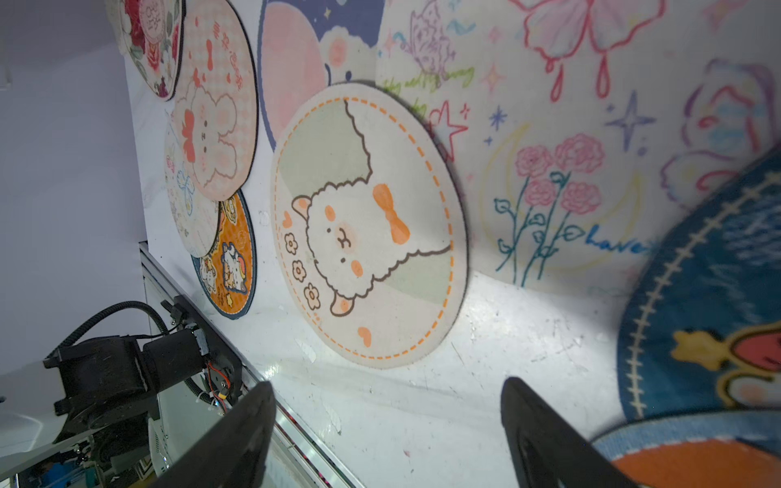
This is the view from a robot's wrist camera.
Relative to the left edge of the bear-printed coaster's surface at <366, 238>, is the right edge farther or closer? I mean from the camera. closer
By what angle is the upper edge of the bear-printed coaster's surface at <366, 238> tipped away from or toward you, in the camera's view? toward me by 13 deg
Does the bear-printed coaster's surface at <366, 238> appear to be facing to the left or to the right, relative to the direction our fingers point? to the left
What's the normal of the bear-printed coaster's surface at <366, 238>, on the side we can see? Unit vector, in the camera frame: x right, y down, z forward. [-0.58, 0.19, -0.79]
